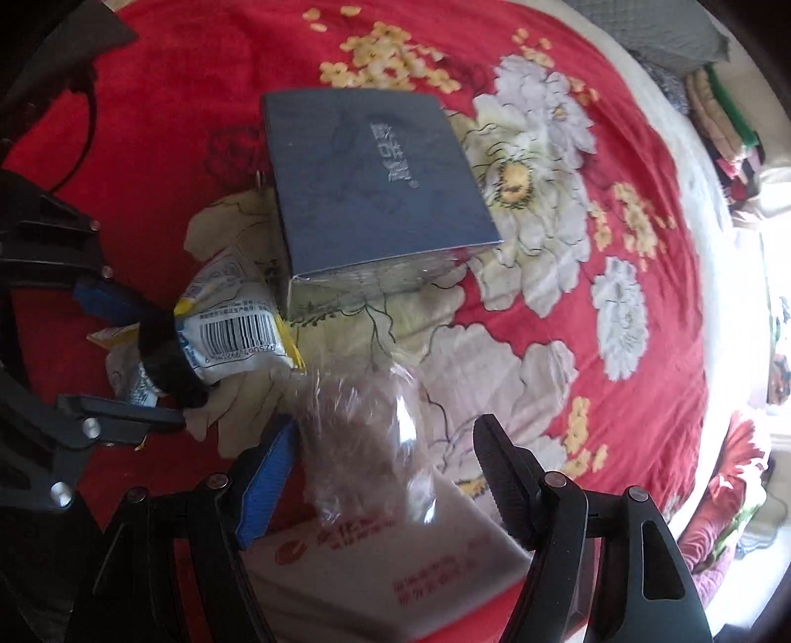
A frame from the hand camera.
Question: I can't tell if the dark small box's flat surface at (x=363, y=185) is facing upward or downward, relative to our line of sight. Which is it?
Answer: Upward

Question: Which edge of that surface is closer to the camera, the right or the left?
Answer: The left edge

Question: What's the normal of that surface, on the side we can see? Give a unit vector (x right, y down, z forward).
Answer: x=0.33, y=-0.14, z=-0.93

